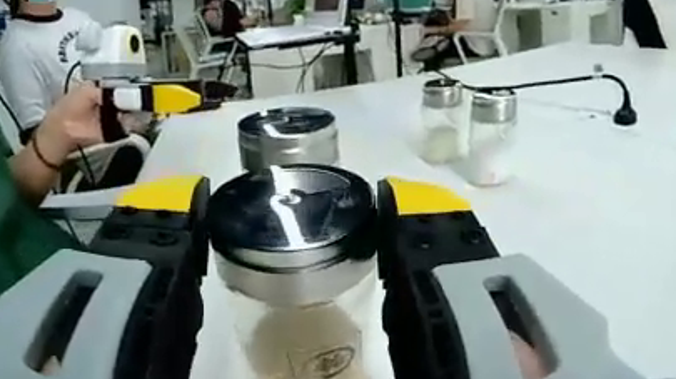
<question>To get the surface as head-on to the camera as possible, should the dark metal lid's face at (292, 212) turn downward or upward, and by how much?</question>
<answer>turn it down by 50 degrees</answer>
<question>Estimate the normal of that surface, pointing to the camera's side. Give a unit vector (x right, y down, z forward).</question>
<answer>x=0.00, y=-0.81, z=-0.59</answer>
